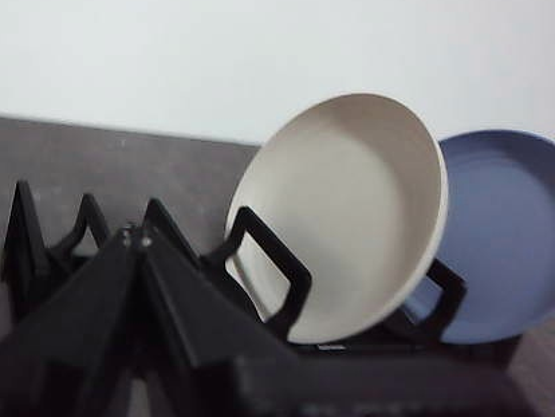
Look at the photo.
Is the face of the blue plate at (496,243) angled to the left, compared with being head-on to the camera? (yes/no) yes
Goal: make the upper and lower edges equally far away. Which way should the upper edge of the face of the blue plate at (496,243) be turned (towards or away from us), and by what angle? turn it towards us by 28°
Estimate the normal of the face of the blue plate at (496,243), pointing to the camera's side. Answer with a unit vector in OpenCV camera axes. [-0.47, -0.49, -0.73]
